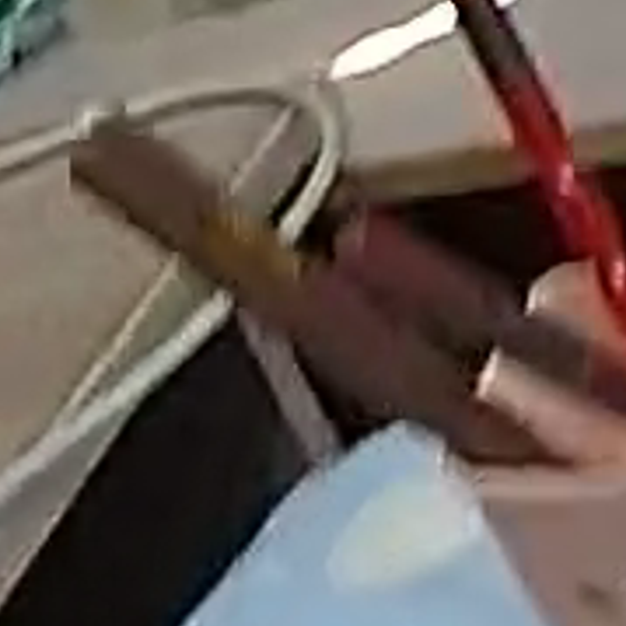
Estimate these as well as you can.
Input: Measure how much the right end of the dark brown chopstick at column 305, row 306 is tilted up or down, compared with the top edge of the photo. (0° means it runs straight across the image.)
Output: down by 37 degrees
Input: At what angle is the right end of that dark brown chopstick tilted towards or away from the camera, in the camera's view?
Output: away from the camera by 16 degrees
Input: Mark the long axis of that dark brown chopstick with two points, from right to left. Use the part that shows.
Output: column 539, row 474 and column 77, row 132
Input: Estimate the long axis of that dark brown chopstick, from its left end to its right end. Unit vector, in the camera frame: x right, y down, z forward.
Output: (0.78, 0.56, 0.28)
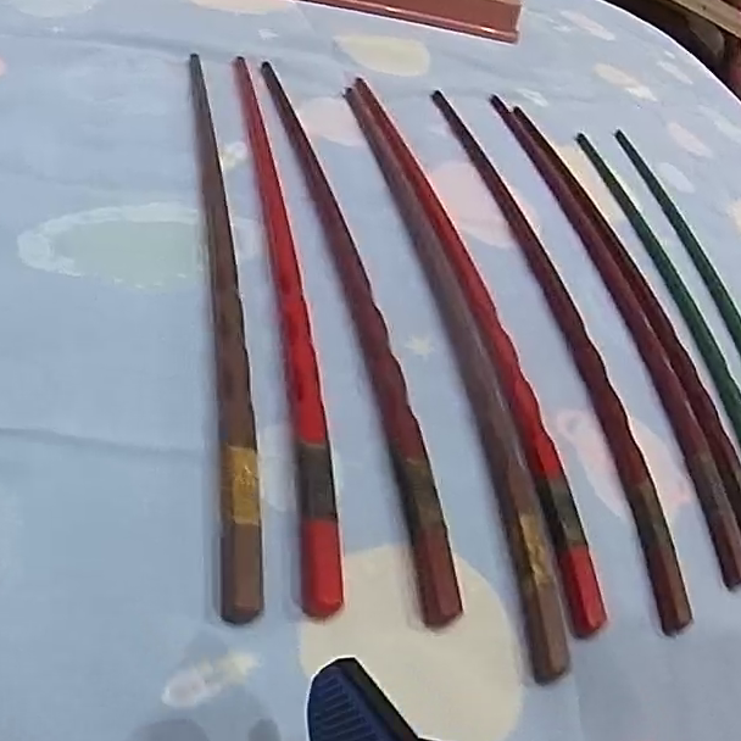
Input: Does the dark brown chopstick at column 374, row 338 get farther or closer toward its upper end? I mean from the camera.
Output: farther
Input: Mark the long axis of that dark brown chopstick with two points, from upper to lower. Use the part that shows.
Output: column 265, row 63 and column 444, row 626
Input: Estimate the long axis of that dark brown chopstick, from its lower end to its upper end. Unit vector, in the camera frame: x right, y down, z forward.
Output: (-0.22, -0.76, 0.62)
